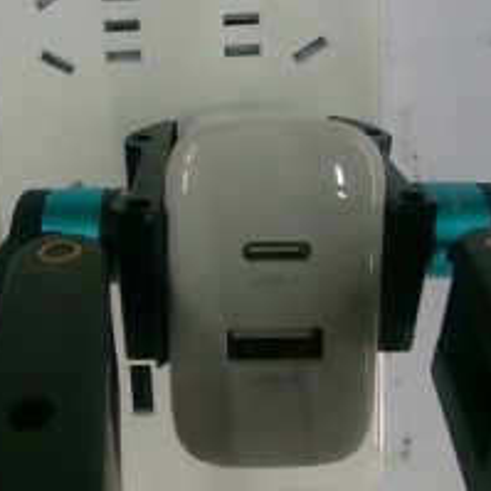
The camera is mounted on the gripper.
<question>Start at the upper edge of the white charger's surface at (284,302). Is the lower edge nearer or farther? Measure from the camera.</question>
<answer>farther</answer>
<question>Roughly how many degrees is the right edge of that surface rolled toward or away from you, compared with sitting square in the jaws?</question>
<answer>1° toward</answer>
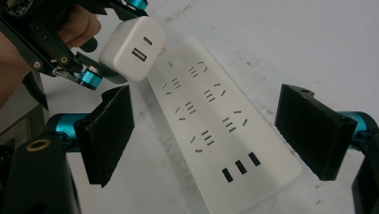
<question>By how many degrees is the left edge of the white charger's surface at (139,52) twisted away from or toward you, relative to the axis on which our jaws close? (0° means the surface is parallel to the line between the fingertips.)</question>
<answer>27° toward</answer>
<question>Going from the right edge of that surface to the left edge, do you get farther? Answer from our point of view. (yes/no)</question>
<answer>no</answer>
